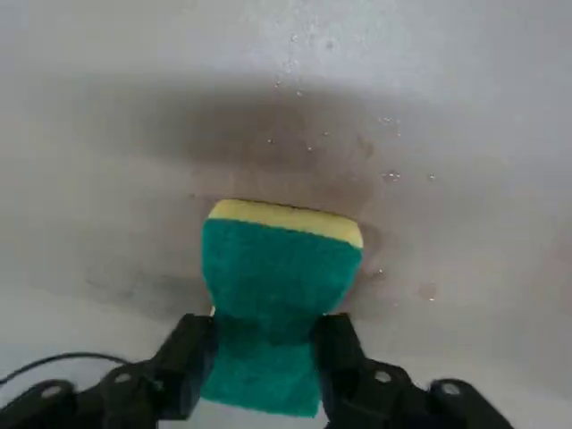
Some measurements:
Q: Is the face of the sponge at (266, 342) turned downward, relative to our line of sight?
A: Yes
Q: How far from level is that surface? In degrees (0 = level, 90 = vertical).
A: 1°
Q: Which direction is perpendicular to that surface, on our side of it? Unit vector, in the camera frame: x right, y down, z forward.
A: (-0.04, 0.38, -0.92)
